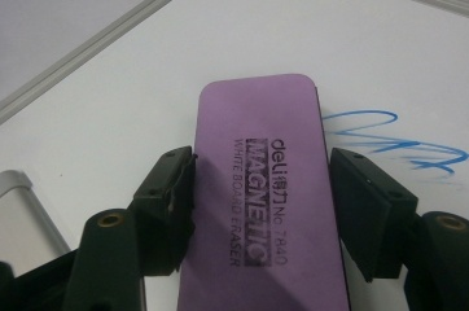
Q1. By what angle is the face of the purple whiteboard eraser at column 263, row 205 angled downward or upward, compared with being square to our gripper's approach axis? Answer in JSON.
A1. {"direction": "up", "degrees": 43}

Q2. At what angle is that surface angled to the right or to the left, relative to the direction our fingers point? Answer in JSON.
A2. {"direction": "left", "degrees": 13}

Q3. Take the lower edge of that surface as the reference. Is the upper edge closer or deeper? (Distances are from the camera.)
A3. deeper

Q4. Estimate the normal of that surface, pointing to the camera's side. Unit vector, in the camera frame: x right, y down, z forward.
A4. [-0.15, -0.42, -0.89]

